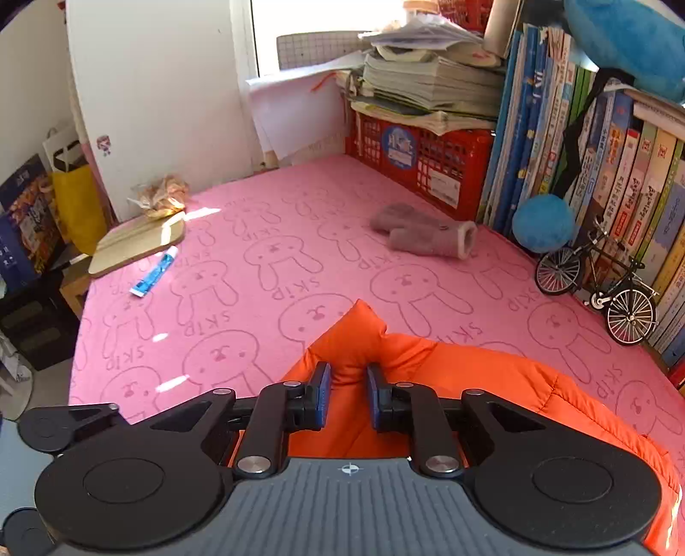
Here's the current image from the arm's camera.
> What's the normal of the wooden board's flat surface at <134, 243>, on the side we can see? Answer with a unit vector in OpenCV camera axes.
[-0.04, -0.74, -0.67]
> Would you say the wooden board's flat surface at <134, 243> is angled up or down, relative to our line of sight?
Up
